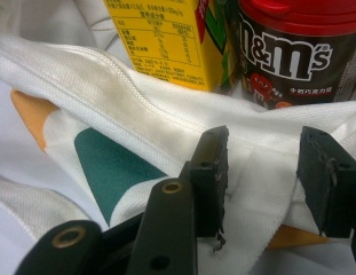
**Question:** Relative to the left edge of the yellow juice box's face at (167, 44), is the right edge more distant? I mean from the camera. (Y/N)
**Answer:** N

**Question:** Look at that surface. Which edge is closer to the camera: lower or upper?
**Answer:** Upper.

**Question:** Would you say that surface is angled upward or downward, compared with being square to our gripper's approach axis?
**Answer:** Down.

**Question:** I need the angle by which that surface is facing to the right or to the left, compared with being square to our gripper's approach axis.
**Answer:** 18 degrees left.

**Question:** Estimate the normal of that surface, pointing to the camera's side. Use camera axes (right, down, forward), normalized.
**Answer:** x=-0.41, y=0.75, z=-0.53

